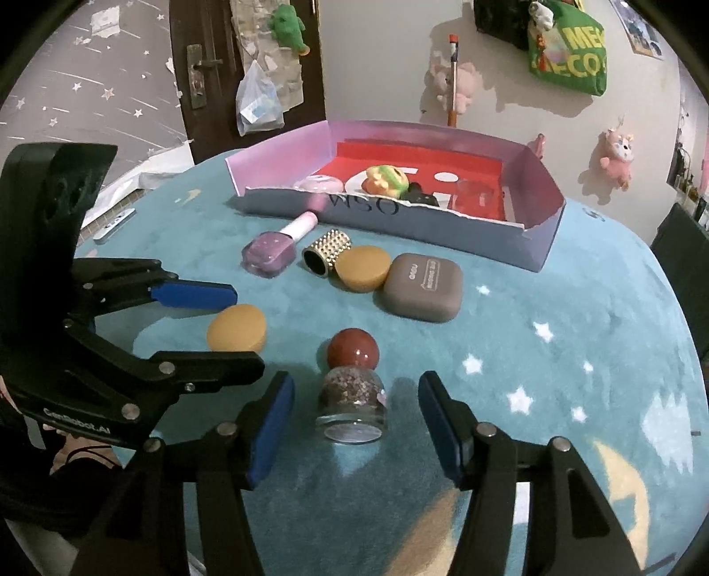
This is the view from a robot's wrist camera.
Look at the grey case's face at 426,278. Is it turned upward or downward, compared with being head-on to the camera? up
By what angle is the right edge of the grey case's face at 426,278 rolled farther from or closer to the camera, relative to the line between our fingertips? 5° closer
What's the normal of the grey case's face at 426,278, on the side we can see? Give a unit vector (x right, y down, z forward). [-0.08, -0.66, -0.74]
